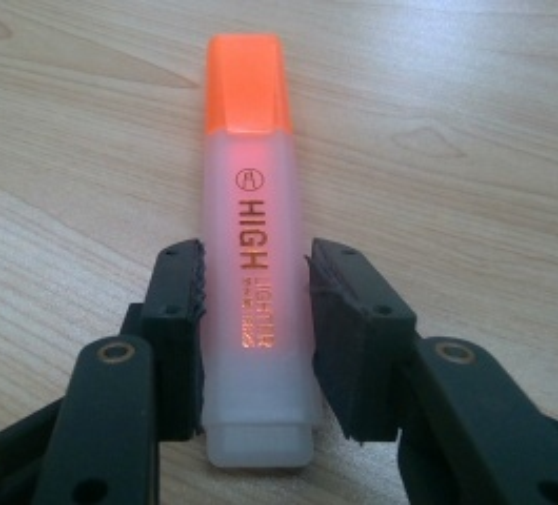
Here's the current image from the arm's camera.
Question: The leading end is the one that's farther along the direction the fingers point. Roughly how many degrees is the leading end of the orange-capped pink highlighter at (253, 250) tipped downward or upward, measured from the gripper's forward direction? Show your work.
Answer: Ends: upper (243, 34); lower (262, 466)
Axis, lower to upper (right, down, forward): x=-0.06, y=-0.92, z=0.39
Fingers: x=-0.13, y=-0.31, z=0.94
Result: 49° up.

